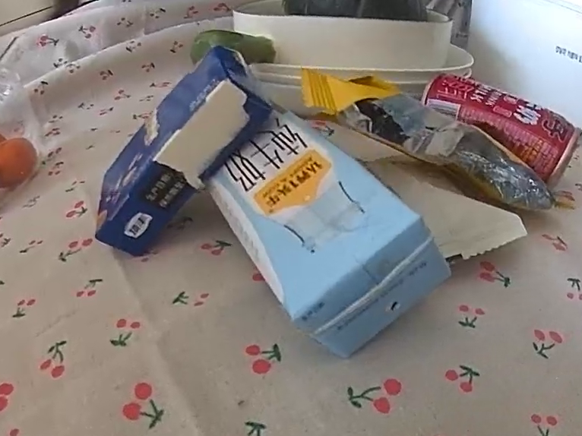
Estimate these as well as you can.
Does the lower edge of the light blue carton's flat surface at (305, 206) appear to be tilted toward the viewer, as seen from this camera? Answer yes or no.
yes
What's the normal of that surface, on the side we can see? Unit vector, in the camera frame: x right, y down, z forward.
(-0.51, -0.55, -0.66)
